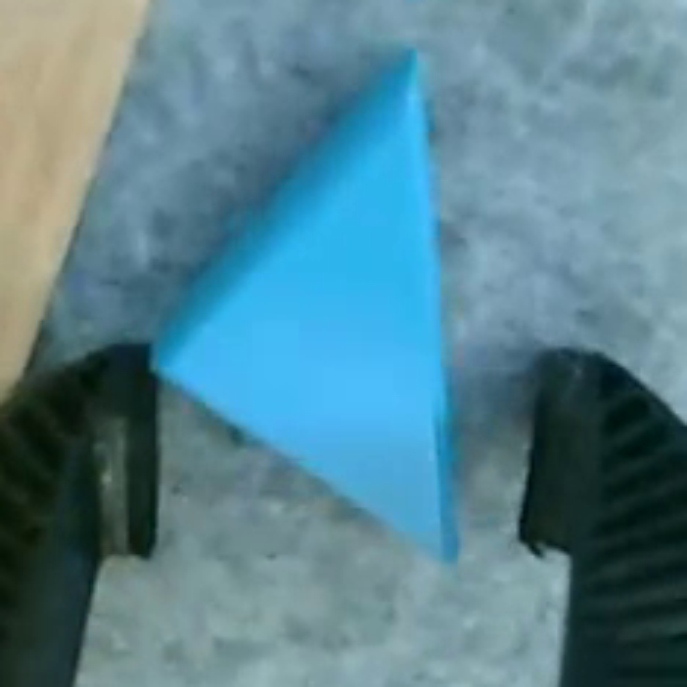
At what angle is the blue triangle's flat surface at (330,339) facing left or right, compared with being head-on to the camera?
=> right by 1°
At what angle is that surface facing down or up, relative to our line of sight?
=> down by 30°
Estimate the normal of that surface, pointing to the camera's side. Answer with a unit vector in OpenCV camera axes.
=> [0.03, 0.50, -0.87]
